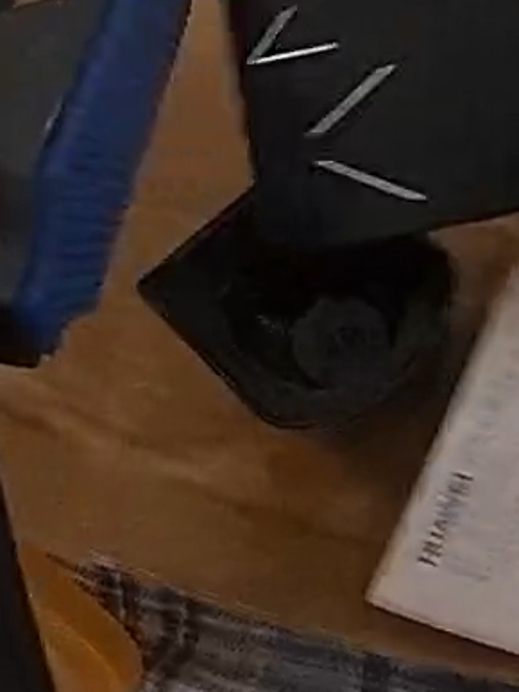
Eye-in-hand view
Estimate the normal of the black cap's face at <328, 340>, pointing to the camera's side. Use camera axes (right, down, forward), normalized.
x=-0.24, y=0.00, z=-0.97

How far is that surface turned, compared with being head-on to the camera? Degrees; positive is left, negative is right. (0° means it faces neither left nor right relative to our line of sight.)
10

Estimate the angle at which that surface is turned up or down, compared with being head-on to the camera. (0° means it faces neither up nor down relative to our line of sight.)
0 deg

